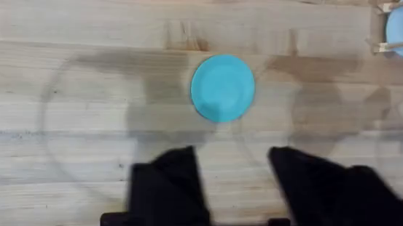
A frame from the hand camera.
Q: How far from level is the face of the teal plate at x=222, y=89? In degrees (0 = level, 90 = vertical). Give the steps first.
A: Normal (right, down, forward): x=0.24, y=0.11, z=-0.96
Up: x=0.26, y=0.12, z=-0.96
Result: 2 deg.
